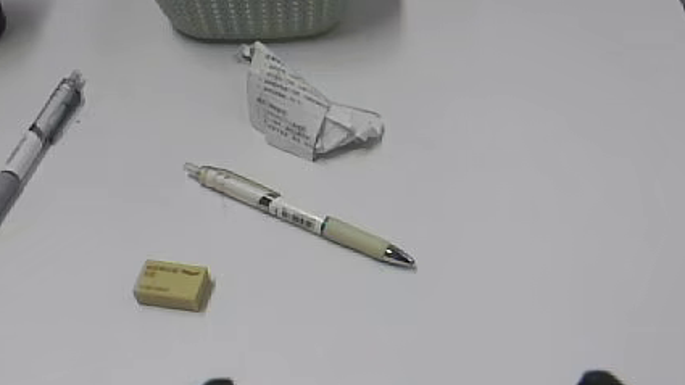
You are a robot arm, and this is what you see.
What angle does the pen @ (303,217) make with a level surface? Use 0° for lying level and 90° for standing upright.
0 degrees
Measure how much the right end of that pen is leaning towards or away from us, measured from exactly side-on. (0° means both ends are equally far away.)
towards us by 23 degrees
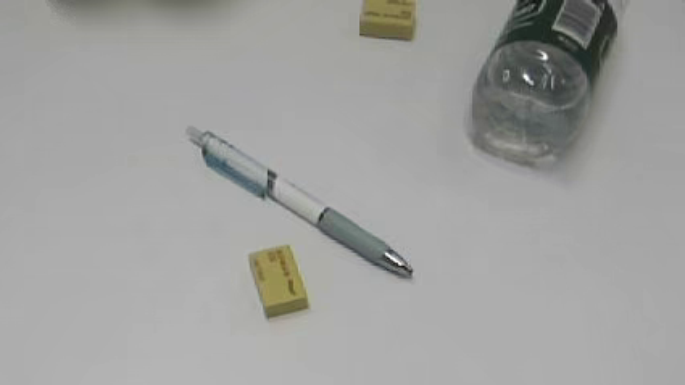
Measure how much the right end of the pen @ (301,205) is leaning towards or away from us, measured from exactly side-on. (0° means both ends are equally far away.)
towards us by 24 degrees
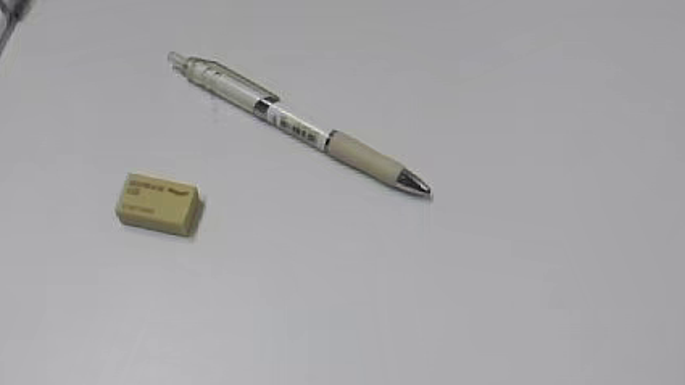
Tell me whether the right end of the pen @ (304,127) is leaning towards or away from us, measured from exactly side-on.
towards us
